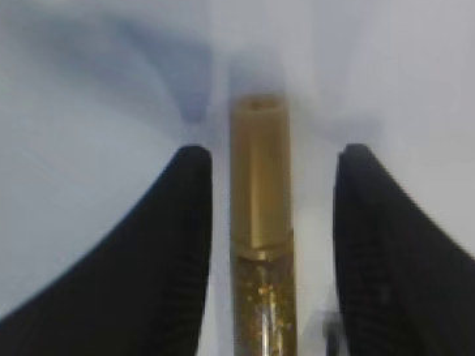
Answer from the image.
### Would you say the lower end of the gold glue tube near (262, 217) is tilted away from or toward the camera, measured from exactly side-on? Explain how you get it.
Ends: lower (266, 355); upper (259, 94)
Axis, upper to lower (right, down, forward): x=0.03, y=0.93, z=0.35
Result: Away

